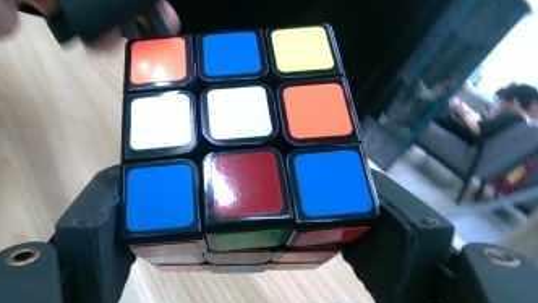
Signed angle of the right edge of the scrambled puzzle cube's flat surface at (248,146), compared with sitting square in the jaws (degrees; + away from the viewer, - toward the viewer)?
-4
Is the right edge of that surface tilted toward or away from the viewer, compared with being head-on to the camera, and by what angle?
3 degrees away from the viewer.
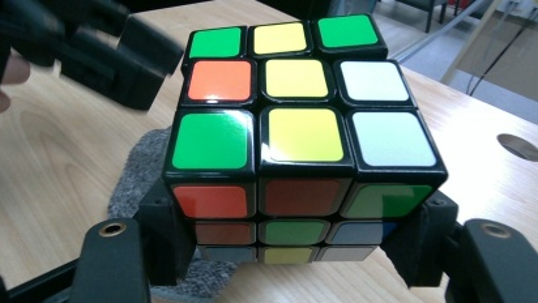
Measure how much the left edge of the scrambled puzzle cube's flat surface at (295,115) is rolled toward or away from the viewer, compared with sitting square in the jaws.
0 degrees.
